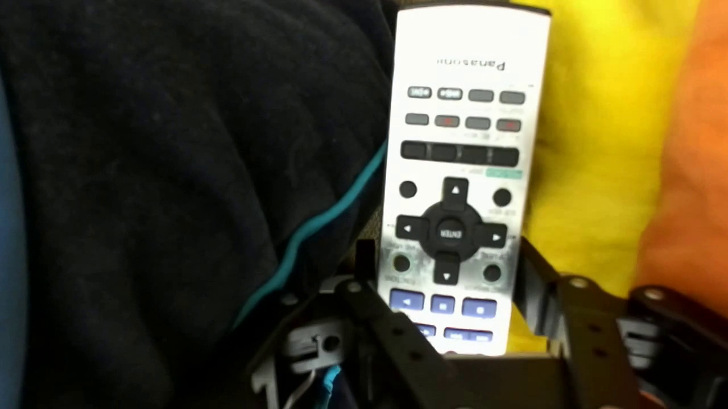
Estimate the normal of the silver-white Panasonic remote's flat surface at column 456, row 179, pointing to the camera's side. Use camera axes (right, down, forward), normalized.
[-0.20, 0.18, -0.96]

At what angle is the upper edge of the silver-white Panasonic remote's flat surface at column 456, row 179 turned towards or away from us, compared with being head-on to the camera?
Towards us by 7 degrees.

